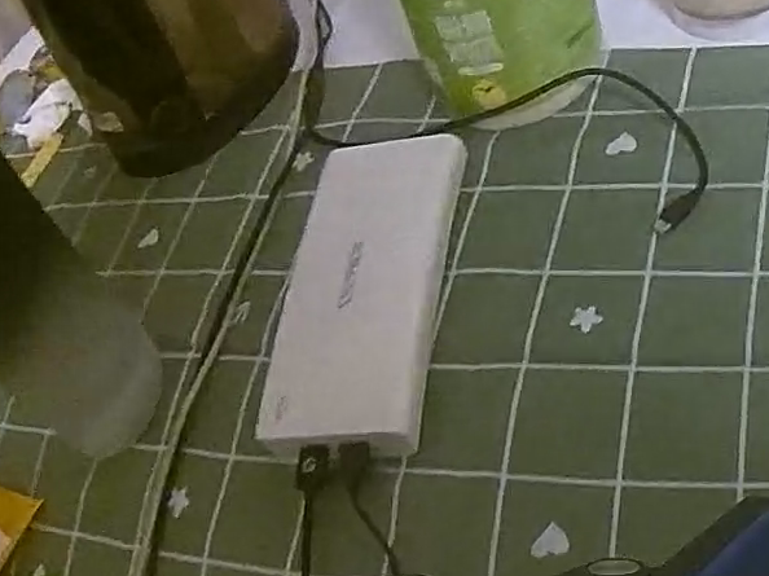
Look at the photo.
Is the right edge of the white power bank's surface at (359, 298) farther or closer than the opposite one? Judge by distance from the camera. Closer
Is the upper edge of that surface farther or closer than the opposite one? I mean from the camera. Farther
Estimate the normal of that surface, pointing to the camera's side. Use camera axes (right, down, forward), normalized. [-0.38, -0.57, -0.73]
